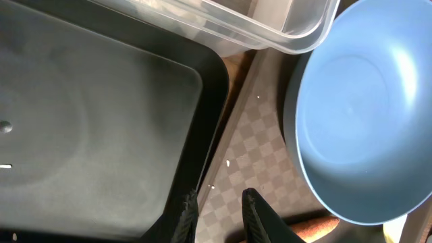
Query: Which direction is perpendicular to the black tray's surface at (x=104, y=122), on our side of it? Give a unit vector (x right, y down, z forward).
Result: [0.29, 0.12, -0.95]
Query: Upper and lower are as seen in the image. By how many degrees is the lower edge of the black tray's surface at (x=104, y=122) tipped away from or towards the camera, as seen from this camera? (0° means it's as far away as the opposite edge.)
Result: Away by 7 degrees.
